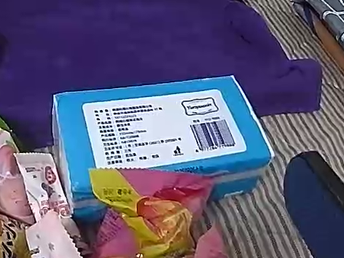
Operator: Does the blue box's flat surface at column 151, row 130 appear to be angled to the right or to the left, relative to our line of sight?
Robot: right
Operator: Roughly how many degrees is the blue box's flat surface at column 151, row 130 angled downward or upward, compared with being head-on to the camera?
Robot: up by 38 degrees
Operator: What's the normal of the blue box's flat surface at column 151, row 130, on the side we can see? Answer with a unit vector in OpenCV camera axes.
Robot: [0.20, -0.61, -0.77]
